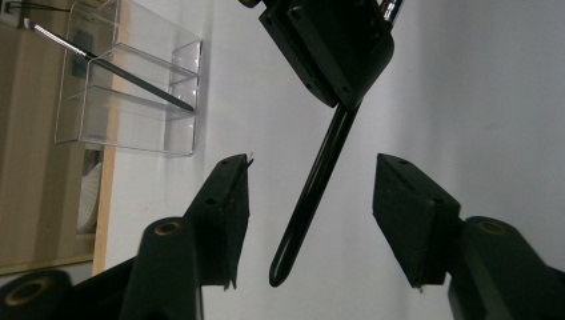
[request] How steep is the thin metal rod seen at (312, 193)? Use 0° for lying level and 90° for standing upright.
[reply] 7 degrees
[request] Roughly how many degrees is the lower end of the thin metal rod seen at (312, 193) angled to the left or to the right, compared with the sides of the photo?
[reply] 22 degrees to the left
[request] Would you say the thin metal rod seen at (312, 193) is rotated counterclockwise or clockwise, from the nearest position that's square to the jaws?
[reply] clockwise
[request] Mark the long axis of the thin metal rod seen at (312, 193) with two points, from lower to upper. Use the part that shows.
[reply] (273, 285) and (348, 103)
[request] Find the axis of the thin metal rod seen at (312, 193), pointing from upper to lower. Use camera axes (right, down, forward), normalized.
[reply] [-0.38, 0.92, 0.01]
